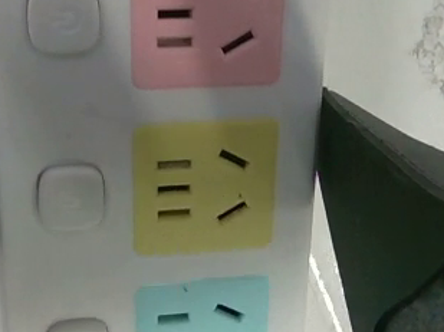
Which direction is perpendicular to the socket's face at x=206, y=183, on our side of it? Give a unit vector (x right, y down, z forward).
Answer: [0.21, 0.43, -0.88]
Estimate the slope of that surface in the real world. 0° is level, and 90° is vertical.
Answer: 0 deg
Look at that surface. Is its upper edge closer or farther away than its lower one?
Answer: Closer
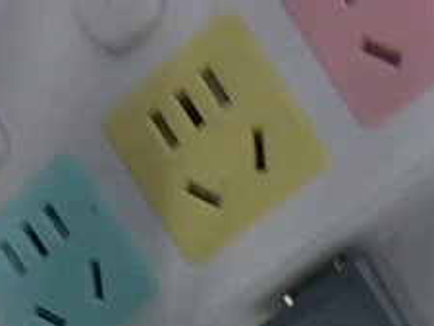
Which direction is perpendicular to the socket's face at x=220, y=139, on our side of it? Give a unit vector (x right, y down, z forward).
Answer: [-0.35, -0.19, -0.92]
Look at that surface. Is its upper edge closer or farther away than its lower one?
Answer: Farther away
